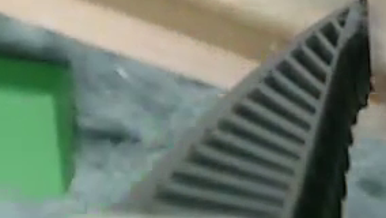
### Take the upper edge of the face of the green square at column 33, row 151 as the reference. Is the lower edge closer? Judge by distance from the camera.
No.

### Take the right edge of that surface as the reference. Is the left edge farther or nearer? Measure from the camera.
Farther.

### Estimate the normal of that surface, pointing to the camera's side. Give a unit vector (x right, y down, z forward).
[-0.13, 0.74, -0.66]

